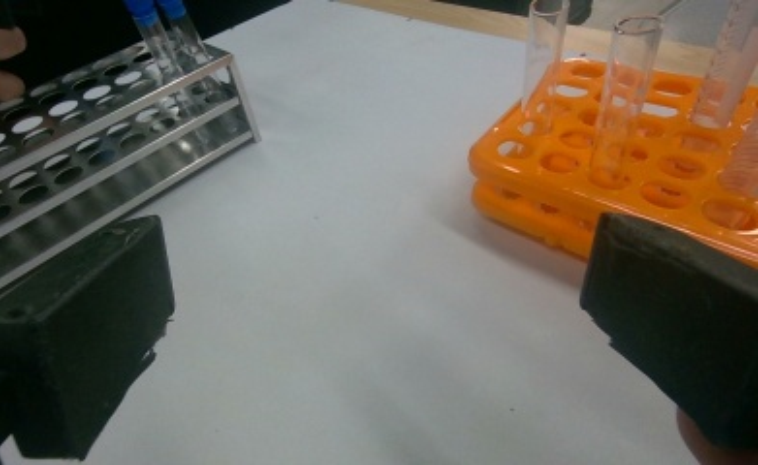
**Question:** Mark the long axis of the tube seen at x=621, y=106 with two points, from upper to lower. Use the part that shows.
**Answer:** x=645, y=15 and x=601, y=186

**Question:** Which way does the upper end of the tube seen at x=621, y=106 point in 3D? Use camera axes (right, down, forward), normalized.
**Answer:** [-0.19, -0.65, -0.73]

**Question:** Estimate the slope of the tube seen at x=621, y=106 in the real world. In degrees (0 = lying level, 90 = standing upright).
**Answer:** 84°.

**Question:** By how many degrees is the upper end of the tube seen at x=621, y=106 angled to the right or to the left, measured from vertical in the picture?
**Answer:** 14° to the right.

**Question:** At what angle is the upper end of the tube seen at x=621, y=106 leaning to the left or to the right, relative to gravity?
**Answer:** 4° to the left.

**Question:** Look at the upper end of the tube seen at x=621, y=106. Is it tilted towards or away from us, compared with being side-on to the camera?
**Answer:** Towards us.

